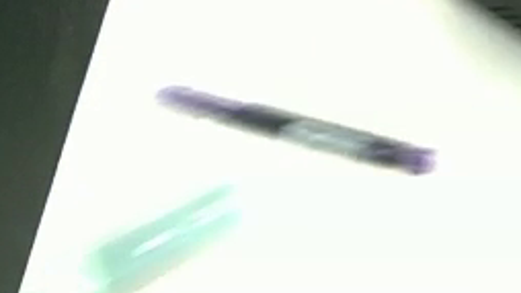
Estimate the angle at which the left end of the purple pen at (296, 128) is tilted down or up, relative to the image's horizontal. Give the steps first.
Ends: left (159, 92); right (434, 164)
Result: 15° up
